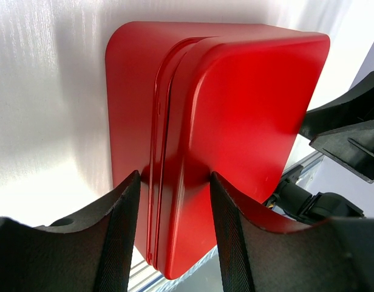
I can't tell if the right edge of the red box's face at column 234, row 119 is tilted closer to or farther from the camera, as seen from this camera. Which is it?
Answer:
Farther
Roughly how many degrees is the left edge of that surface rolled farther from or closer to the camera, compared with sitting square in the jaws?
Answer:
Closer by 43°
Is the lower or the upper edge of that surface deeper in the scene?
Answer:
Lower
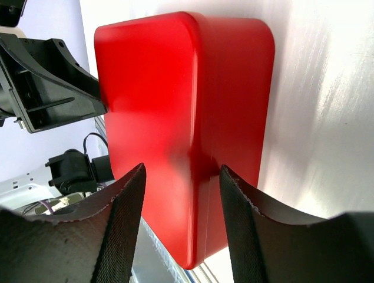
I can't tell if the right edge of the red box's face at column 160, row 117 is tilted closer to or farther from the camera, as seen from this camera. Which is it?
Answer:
Closer
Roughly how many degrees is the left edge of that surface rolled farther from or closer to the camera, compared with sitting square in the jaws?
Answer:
Farther by 54°
